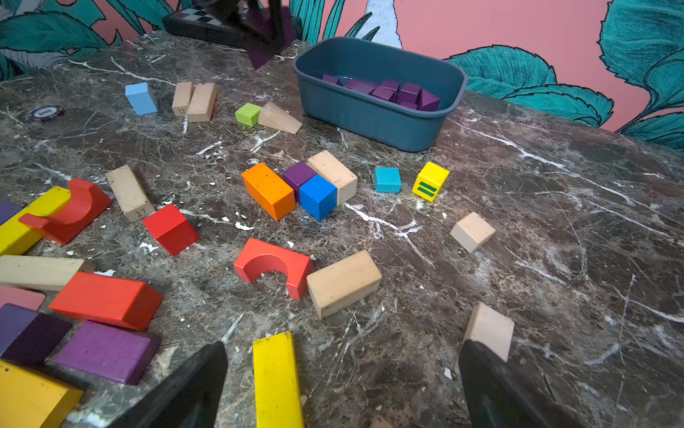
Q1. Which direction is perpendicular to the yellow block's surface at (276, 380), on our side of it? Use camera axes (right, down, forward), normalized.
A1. x=0.05, y=-0.62, z=-0.78

